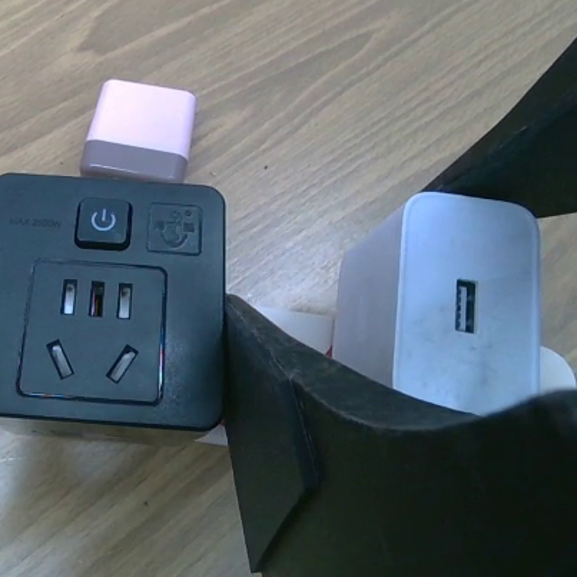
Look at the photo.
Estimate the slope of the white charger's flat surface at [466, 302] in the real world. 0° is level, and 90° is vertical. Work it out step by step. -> Normal (right, down, forward): x=0.19, y=-0.21, z=-0.96
Up: x=0.26, y=-0.28, z=-0.92
Result: 6 degrees
